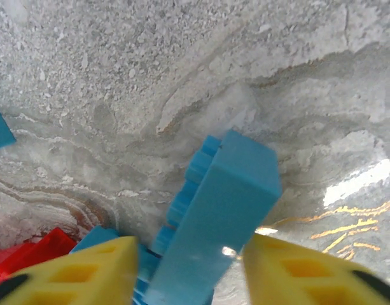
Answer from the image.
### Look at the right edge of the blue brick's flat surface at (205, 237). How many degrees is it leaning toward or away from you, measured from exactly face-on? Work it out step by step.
Normal (right, down, forward): x=-0.22, y=0.40, z=-0.89
Result: 15 degrees toward me.

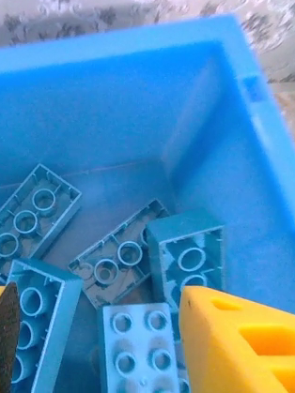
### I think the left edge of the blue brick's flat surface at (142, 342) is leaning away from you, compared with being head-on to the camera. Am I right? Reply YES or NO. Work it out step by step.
Normal (right, down, forward): x=0.22, y=-0.31, z=-0.92
Result: NO

